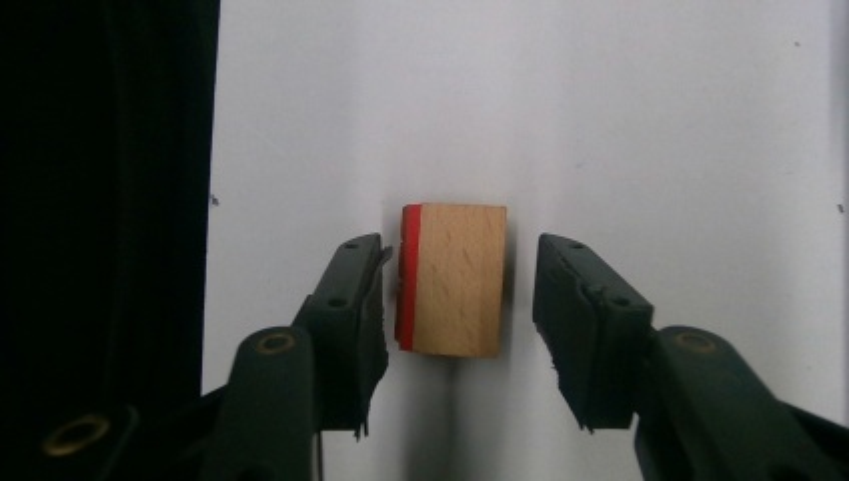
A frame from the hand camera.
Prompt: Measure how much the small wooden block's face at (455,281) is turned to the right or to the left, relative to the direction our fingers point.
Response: Left by 3°

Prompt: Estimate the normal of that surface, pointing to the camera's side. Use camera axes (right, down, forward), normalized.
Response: x=-0.04, y=-0.02, z=-1.00

